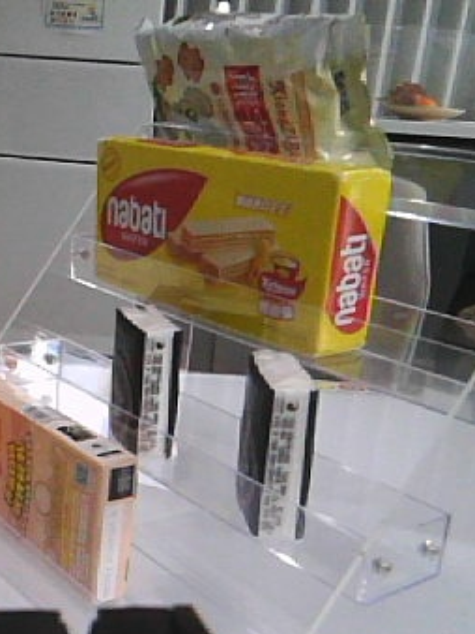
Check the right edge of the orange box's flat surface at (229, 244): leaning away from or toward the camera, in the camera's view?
Toward
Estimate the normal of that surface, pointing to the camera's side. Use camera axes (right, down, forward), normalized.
[-0.72, 0.11, -0.68]
